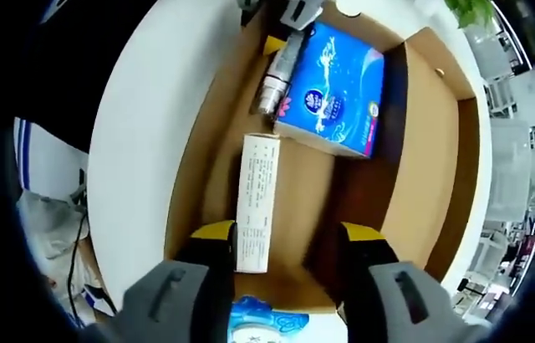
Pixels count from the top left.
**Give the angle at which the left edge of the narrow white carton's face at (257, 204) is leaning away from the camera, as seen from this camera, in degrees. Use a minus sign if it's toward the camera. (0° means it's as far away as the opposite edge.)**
0

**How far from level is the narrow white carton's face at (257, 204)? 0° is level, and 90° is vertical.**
1°

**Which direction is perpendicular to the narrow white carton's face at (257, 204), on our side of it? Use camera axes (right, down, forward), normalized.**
(0.06, 0.03, -1.00)

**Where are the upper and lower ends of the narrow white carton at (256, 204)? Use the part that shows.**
(262, 134) and (252, 273)

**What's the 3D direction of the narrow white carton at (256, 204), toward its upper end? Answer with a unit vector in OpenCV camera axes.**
(0.09, -1.00, -0.02)

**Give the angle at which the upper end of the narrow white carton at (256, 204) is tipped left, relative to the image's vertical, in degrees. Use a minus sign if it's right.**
-4

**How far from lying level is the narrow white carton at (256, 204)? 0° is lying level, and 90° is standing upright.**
1°

